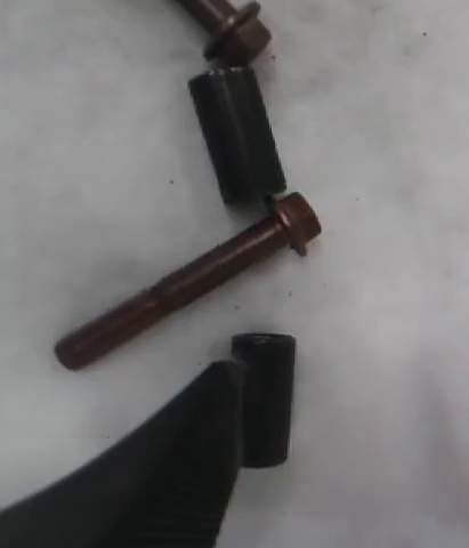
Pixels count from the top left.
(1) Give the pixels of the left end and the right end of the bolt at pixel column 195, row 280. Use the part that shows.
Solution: column 59, row 361 and column 313, row 209
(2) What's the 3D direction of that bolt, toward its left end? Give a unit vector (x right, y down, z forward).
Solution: x=-0.85, y=0.53, z=0.00
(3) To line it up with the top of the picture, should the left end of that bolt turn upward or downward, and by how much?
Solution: Turn it 31 degrees upward.
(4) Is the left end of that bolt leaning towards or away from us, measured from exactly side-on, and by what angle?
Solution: 4 degrees away from us.
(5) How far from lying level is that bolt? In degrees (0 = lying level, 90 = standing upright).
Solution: 4 degrees.
